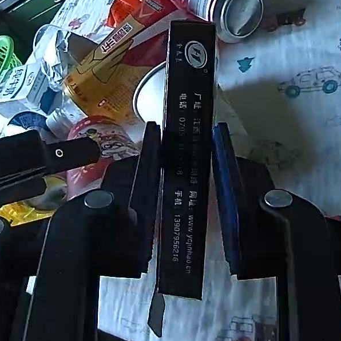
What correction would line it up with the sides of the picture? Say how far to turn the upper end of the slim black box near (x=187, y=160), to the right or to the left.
turn it 3° left
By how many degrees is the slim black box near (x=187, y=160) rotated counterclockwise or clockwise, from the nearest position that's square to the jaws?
3° CW
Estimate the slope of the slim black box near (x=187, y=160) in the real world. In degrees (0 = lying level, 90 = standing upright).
30°
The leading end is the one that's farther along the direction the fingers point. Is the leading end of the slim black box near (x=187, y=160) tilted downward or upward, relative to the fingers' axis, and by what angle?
63° up
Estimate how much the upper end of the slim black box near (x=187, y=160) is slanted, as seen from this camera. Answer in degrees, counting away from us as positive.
-8
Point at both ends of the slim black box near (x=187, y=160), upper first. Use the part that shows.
(x=193, y=21) and (x=180, y=298)
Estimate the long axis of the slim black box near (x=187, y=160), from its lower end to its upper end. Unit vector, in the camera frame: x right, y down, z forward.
(0.05, -0.99, -0.15)
